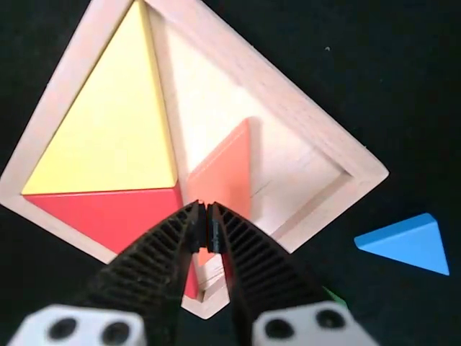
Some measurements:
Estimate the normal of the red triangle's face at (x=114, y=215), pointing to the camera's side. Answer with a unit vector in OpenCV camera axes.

(-0.03, 0.49, -0.87)

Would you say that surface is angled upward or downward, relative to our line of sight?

downward

